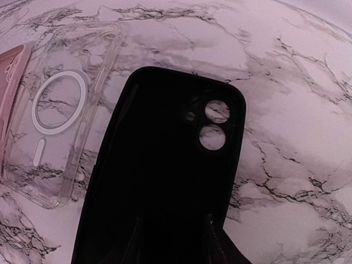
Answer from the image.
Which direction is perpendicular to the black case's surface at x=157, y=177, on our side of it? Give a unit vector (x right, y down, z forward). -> [-0.02, -0.29, -0.96]
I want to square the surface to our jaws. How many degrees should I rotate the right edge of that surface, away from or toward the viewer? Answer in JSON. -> {"turn": "away", "degrees": 2}
